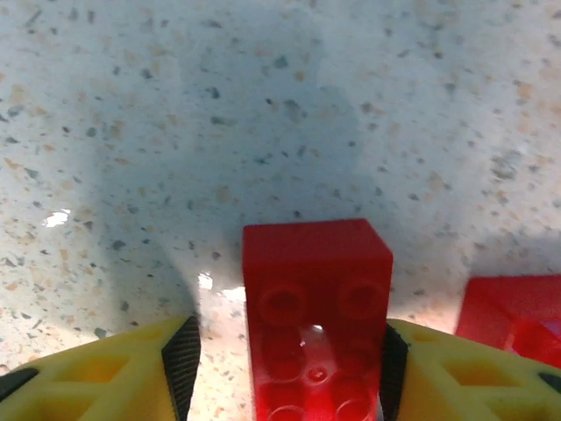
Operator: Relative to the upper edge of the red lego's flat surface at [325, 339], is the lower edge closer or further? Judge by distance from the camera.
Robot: further
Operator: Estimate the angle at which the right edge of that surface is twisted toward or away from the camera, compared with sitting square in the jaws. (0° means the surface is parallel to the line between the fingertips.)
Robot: 7 degrees away from the camera
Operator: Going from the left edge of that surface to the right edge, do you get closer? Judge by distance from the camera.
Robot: no
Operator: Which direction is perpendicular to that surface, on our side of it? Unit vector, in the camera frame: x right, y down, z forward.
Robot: [0.10, 0.37, -0.92]
